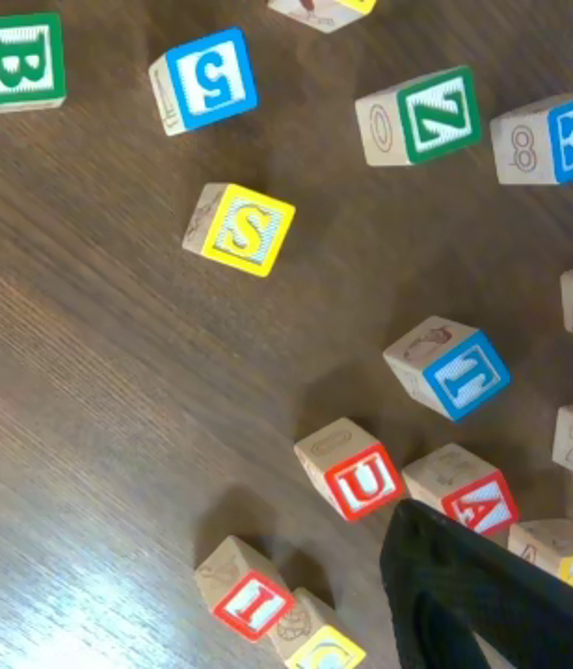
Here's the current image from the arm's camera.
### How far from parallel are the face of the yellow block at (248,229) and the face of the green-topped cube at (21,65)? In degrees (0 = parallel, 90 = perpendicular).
0 degrees

